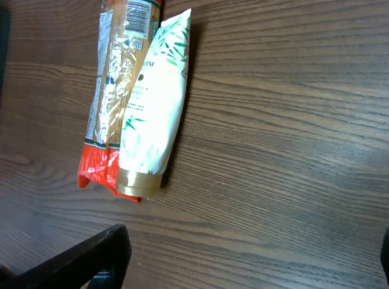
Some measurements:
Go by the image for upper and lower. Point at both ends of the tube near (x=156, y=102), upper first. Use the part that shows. (x=181, y=5) and (x=133, y=196)
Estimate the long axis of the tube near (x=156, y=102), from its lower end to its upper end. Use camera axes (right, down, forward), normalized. x=0.23, y=-0.97, z=-0.06
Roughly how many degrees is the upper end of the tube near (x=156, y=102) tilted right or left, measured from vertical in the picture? Right by 14°
